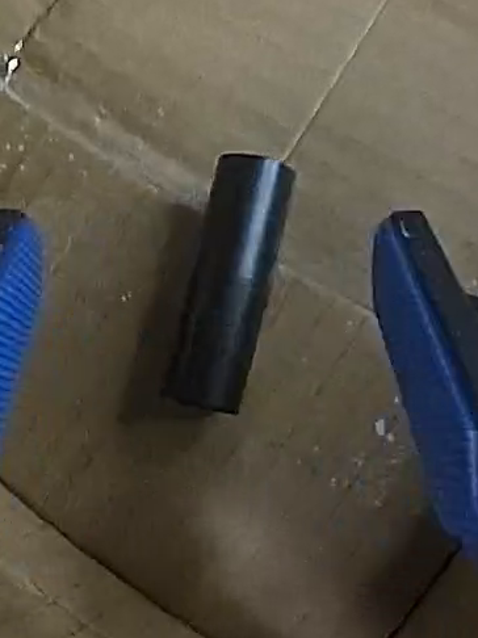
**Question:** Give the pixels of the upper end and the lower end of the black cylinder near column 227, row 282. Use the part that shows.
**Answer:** column 256, row 155 and column 197, row 409

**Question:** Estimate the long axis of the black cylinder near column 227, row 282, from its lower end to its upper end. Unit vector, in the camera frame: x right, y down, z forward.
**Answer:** x=0.22, y=-0.98, z=-0.02

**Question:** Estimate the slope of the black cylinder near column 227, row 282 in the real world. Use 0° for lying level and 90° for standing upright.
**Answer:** 6°

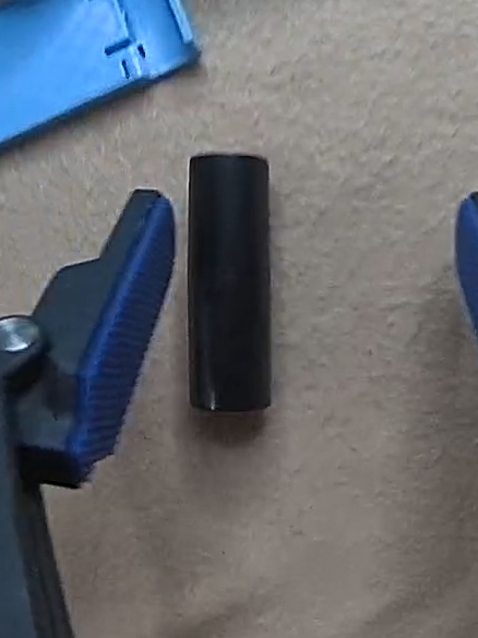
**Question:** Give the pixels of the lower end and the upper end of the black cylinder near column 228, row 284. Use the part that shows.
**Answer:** column 234, row 412 and column 225, row 154

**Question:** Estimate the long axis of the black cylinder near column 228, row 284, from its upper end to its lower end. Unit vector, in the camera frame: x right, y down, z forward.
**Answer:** x=0.03, y=1.00, z=0.07

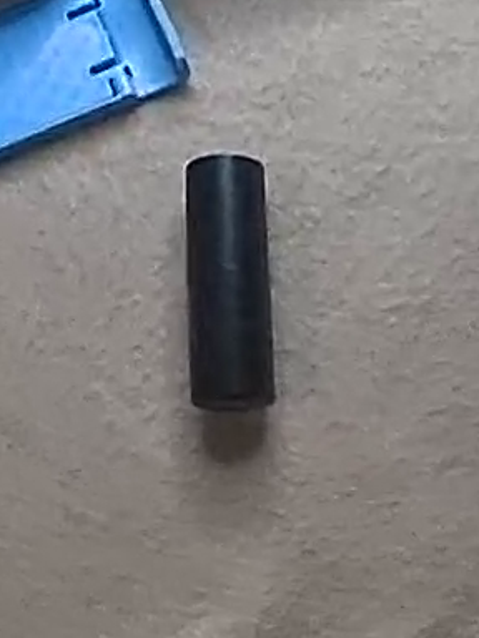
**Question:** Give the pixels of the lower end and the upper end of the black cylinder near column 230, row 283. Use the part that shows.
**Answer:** column 234, row 411 and column 228, row 155

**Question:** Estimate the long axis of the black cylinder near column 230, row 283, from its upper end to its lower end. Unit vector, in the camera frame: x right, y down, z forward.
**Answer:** x=0.02, y=0.98, z=-0.21

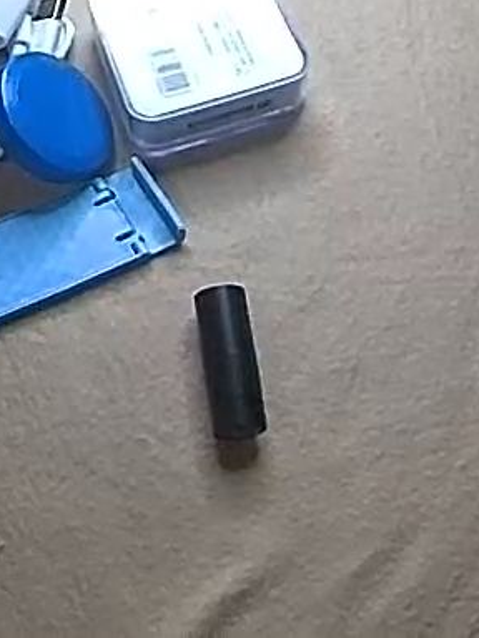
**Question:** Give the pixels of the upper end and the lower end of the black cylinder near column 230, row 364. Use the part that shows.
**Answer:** column 218, row 285 and column 242, row 443

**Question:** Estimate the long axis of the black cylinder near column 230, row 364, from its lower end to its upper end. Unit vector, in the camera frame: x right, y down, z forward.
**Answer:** x=-0.15, y=-0.94, z=0.31

